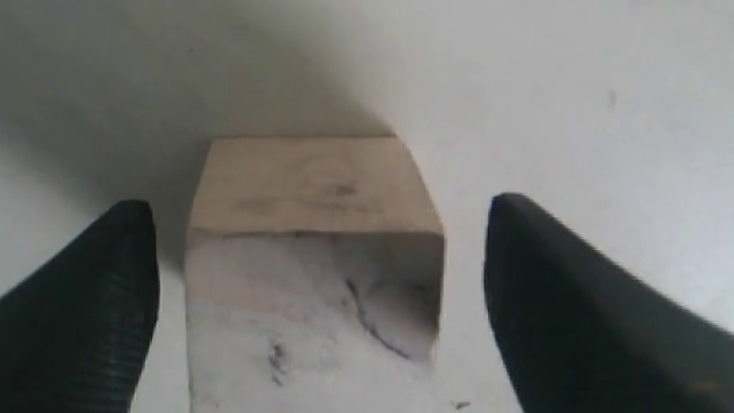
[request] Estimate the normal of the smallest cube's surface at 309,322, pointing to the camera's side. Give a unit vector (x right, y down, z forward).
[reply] [0.11, 0.46, -0.88]
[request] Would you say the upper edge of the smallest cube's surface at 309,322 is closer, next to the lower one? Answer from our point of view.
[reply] yep
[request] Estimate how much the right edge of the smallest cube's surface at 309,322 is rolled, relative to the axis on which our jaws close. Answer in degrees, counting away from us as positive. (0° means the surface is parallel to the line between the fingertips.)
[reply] 1
